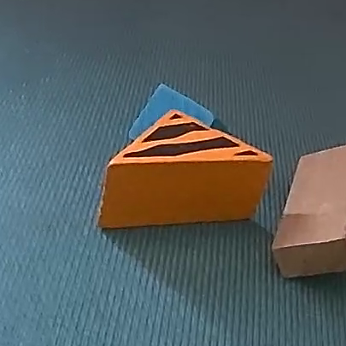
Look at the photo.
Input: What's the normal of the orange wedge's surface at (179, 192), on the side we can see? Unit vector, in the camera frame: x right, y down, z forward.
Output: [0.27, 0.63, -0.73]
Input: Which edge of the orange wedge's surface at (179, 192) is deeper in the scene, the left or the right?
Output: right
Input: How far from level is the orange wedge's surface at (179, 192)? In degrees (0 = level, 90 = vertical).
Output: 88 deg
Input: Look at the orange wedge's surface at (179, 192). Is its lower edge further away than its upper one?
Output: yes
